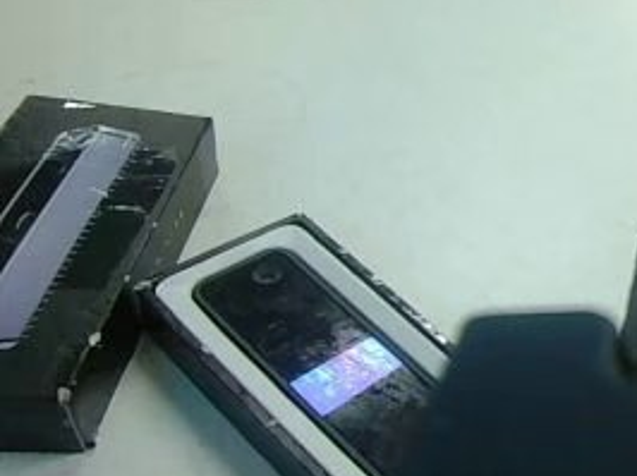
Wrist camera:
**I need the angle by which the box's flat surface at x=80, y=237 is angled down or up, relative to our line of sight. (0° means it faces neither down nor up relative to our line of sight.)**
44 degrees up

